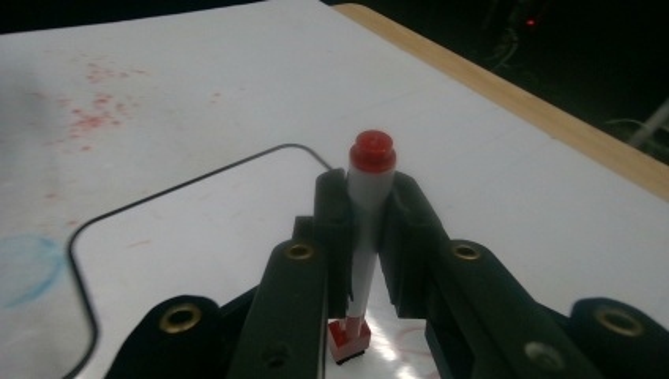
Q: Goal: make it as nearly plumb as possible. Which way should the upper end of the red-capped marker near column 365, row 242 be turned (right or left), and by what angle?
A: turn it right by 8 degrees
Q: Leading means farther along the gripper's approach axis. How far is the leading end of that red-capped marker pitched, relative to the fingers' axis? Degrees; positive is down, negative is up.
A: 74
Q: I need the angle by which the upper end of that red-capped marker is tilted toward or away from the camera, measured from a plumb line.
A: away from the camera by 10 degrees
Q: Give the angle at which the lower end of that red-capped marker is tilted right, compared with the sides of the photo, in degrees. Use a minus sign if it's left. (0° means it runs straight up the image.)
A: -6
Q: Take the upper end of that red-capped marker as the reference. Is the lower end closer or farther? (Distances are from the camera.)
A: farther
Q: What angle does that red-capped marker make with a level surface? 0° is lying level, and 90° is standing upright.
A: 78 degrees
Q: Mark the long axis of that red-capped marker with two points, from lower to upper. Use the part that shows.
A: column 352, row 364 and column 376, row 130
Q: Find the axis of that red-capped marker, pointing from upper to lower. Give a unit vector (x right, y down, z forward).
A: x=-0.03, y=0.82, z=0.56
